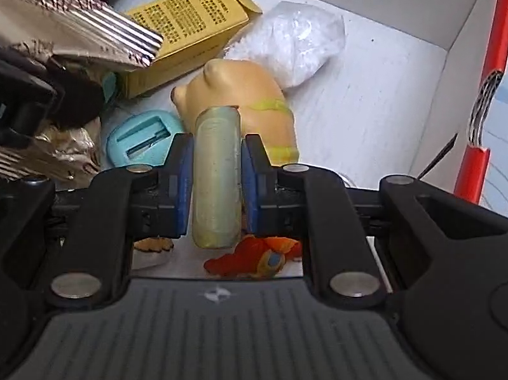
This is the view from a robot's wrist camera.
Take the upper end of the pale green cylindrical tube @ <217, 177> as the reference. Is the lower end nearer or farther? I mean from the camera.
Nearer.
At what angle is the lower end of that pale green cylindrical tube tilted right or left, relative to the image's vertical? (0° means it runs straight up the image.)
0°.
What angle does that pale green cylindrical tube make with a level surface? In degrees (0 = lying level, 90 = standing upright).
0°.
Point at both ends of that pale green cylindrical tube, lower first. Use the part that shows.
<217, 248> and <217, 106>
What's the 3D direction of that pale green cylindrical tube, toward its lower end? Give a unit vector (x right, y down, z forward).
(0.03, 0.96, -0.29)
